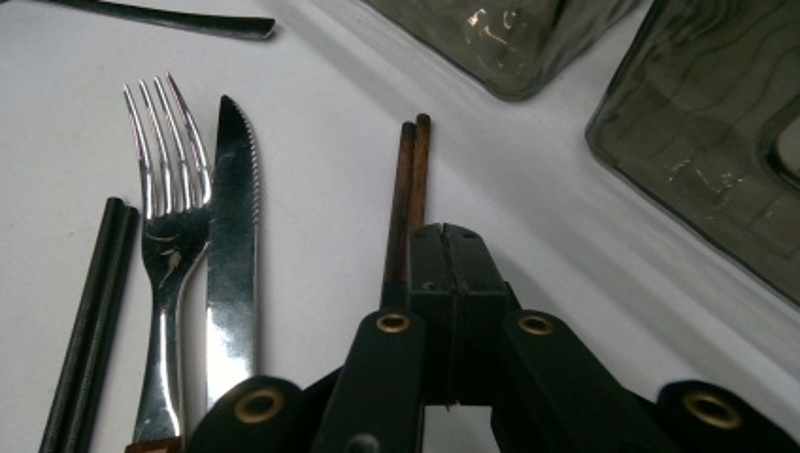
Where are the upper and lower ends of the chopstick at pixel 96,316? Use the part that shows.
124,200 and 62,452

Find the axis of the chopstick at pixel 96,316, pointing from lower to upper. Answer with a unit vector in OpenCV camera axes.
x=-0.07, y=-0.91, z=0.41

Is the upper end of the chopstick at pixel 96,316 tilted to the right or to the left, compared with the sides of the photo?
to the right

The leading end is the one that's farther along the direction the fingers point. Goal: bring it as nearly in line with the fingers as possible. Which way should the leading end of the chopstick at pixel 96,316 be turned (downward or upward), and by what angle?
turn it downward by 48 degrees

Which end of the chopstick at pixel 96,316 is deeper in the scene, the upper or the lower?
the upper end

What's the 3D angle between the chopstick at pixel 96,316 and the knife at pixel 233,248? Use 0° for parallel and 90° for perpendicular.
5 degrees

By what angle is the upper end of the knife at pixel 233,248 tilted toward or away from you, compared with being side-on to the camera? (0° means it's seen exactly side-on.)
away from me by 27 degrees

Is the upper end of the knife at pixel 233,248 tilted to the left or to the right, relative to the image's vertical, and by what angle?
to the right by 2 degrees

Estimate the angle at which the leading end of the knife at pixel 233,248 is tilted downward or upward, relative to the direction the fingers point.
upward by 46 degrees

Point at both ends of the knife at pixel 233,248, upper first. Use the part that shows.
238,98 and 228,404

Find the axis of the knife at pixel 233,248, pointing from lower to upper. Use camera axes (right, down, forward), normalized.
x=-0.14, y=-0.89, z=0.43

